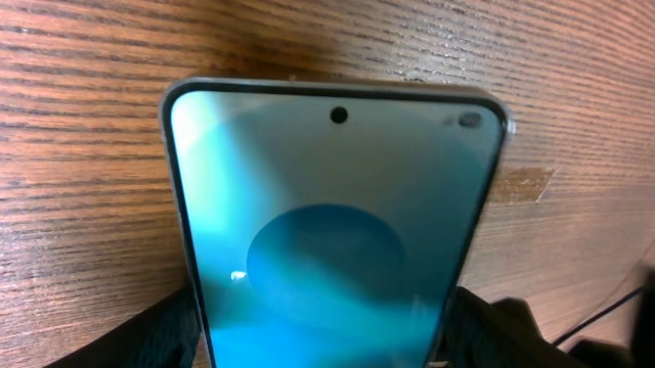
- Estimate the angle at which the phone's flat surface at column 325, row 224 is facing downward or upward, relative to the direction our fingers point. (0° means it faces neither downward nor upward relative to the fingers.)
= Down by 3°
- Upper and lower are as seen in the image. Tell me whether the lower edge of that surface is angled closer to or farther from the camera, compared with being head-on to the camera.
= Farther
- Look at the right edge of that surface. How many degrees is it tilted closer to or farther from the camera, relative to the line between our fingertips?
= Farther by 3°
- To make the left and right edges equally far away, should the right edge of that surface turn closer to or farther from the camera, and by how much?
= Turn it closer to the camera by 3°
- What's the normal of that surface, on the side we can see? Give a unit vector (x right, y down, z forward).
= x=0.05, y=0.48, z=-0.88
